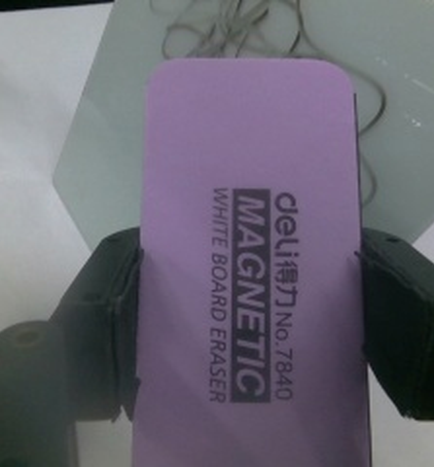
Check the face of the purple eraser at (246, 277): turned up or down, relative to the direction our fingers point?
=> up
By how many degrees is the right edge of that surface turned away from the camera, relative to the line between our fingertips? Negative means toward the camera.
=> -3
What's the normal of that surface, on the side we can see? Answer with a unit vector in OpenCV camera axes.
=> [-0.04, -0.10, -0.99]
